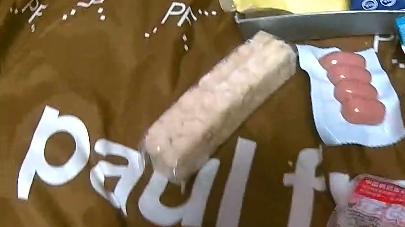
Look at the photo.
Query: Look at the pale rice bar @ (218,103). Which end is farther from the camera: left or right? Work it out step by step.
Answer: Ends: left (154,170); right (287,41)
Axis, right to left (right, down, forward): [-0.66, 0.64, -0.39]
Result: the right end
